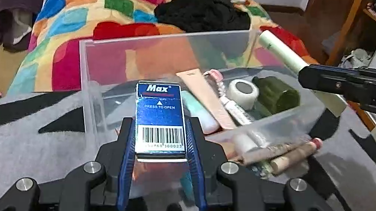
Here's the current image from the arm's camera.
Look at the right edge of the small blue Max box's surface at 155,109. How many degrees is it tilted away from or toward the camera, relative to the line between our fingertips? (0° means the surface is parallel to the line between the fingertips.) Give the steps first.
Normal (right, down, forward): (0.17, -0.61, -0.77)
Line between the fingertips: (0.99, -0.01, 0.12)
Result: away from the camera by 4°
